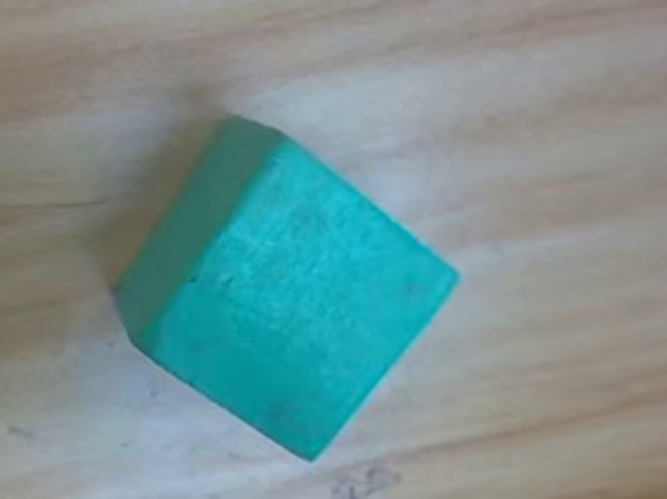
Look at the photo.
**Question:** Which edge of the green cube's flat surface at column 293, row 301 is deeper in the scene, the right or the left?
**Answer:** Right.

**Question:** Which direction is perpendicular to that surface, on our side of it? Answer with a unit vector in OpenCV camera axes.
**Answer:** x=0.28, y=0.18, z=-0.94

